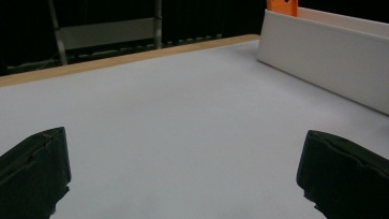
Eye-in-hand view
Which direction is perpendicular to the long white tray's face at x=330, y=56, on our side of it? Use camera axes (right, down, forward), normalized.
x=-0.79, y=0.30, z=-0.53

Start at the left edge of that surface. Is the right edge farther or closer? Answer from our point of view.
closer

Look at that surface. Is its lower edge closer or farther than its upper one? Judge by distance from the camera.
farther

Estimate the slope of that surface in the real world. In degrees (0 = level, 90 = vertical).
87°

